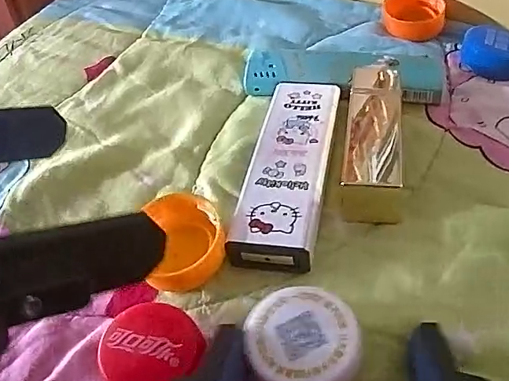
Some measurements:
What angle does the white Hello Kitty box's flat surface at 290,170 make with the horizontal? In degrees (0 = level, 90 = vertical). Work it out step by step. Normal (right, down, forward): x=-0.14, y=-0.66, z=-0.74
Up: x=-0.12, y=-0.65, z=-0.75
Result: 1 deg.
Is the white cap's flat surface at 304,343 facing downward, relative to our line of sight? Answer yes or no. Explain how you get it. Normal (right, down, forward): x=-0.15, y=-0.60, z=-0.79
Result: No.
